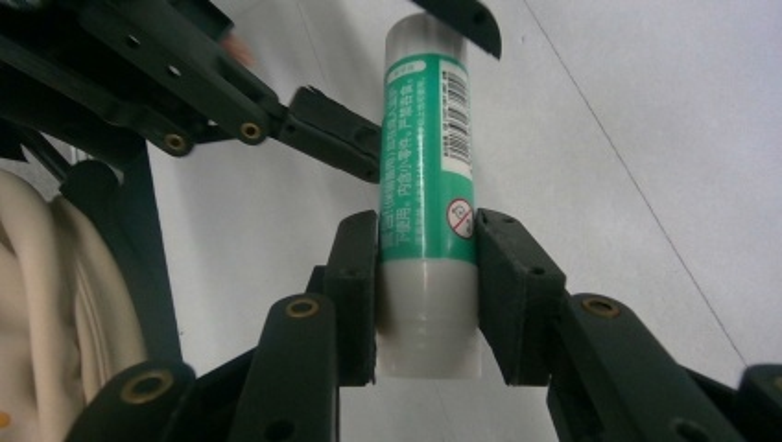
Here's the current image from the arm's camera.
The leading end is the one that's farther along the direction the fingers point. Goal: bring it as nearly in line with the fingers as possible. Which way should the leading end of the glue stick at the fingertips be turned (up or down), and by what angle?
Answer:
Turn it 61 deg down
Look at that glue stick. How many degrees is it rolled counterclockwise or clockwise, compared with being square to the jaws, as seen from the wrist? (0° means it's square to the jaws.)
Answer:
1 deg clockwise
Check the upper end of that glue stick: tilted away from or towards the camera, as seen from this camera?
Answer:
Away from the camera
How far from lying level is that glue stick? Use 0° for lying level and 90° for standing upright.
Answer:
1 deg
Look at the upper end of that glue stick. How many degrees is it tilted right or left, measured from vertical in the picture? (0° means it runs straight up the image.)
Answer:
0 deg
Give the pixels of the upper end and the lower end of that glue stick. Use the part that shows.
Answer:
(427, 14) and (429, 378)
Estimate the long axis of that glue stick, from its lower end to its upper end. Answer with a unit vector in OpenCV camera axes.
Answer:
(0.01, -0.98, 0.20)
